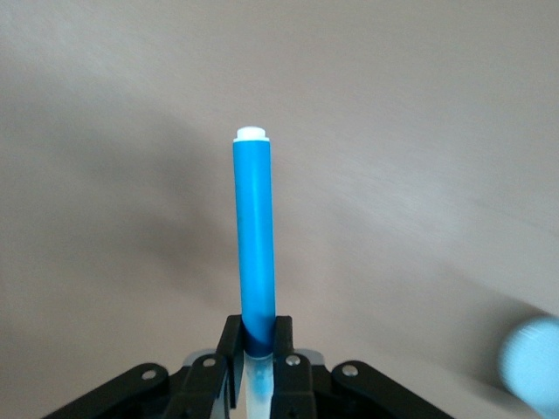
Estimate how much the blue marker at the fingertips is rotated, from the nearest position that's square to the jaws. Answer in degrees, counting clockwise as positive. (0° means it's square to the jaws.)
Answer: 0
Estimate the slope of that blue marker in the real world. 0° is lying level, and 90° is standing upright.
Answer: 3 degrees
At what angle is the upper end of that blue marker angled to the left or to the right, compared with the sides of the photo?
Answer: left by 2 degrees
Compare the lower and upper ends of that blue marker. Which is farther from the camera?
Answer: lower
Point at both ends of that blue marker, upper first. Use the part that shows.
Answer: (251,126) and (261,418)
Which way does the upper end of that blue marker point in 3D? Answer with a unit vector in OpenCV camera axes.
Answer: (-0.02, -0.98, -0.18)
